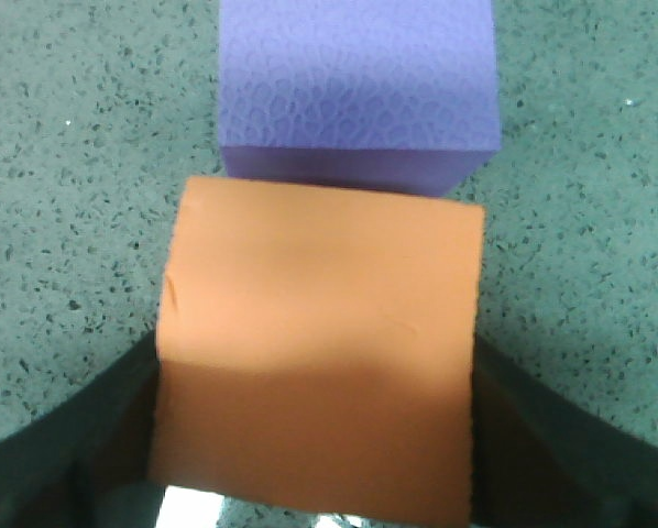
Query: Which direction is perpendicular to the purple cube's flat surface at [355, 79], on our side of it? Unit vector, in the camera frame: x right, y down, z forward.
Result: (0.09, -0.14, -0.99)
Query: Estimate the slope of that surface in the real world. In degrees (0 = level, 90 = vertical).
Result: 1°.
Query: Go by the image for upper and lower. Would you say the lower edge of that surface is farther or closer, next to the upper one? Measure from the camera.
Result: Closer.
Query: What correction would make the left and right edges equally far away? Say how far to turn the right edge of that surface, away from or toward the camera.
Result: Turn it 8° toward the camera.
